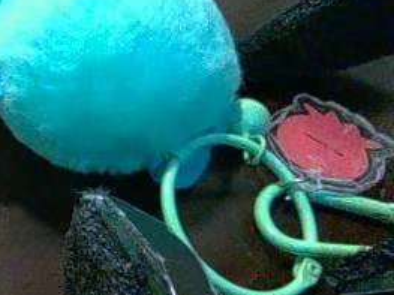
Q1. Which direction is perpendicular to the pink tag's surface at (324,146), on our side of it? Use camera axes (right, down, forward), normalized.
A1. (0.32, -0.58, -0.75)

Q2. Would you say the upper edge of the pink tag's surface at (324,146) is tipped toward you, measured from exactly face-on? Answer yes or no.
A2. no

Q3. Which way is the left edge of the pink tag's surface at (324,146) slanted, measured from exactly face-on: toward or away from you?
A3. toward

